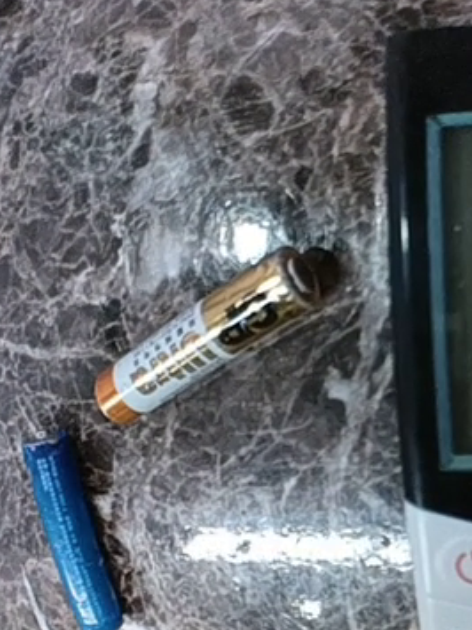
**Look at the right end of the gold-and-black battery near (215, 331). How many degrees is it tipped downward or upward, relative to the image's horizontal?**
35 deg up

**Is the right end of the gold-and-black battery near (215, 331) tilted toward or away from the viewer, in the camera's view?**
toward

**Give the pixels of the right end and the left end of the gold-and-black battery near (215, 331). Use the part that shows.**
(332, 254) and (102, 414)

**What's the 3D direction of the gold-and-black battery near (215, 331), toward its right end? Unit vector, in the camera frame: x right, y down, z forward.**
x=0.74, y=-0.48, z=-0.48

